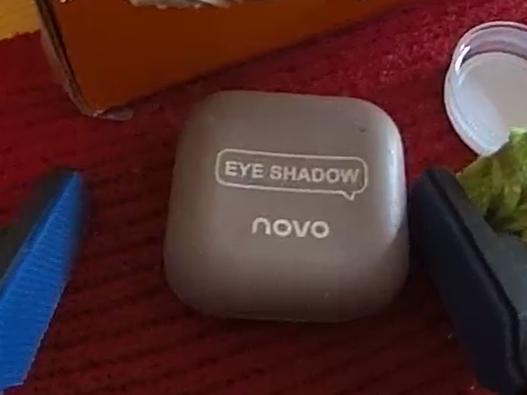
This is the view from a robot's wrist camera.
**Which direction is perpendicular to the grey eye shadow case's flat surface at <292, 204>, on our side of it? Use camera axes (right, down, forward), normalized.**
(0.02, -0.32, -0.95)

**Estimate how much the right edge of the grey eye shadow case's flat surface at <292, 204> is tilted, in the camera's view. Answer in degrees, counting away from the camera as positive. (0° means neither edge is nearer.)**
4

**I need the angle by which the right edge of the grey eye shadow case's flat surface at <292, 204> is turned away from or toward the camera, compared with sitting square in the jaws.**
toward by 1 deg

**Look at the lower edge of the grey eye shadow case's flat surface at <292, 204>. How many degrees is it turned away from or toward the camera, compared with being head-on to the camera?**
toward by 18 deg

